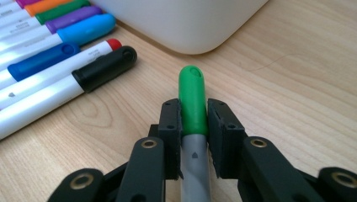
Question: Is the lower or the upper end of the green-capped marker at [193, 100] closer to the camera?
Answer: the lower end

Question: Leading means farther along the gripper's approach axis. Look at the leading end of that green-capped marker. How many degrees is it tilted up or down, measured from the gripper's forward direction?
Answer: up by 43°

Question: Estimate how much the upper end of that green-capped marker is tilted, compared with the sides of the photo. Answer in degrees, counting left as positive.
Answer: 4

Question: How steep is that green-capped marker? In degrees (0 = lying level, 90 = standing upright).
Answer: 1°

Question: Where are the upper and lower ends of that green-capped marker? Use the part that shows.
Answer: [190, 65] and [195, 135]

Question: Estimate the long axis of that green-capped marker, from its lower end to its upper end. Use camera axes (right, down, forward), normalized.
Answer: (-0.02, -0.87, 0.50)

